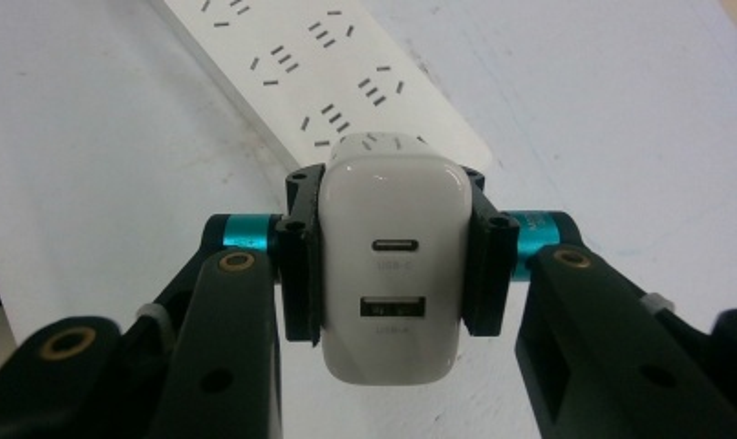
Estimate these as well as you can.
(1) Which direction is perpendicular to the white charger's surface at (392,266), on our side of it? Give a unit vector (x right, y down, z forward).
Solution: x=0.02, y=0.25, z=-0.97
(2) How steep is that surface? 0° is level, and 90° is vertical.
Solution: 28 deg
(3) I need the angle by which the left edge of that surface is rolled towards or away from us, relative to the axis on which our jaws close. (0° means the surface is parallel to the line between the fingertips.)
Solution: 2 deg away
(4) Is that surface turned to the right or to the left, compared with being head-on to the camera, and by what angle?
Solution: 5 deg right
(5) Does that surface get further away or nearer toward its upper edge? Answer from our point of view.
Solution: nearer
